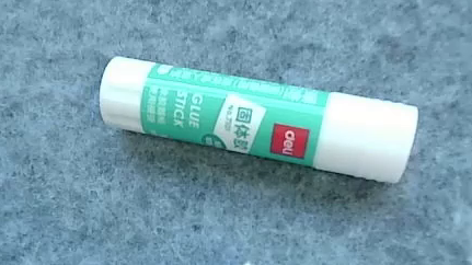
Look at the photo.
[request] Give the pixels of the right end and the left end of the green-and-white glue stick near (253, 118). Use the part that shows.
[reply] (410, 150) and (100, 86)
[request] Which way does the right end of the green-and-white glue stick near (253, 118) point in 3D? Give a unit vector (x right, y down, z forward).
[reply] [0.96, 0.21, -0.19]
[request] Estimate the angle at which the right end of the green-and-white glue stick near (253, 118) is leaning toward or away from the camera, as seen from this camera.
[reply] 10° toward the camera
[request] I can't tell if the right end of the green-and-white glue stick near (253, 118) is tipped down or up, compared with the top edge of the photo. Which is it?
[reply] down
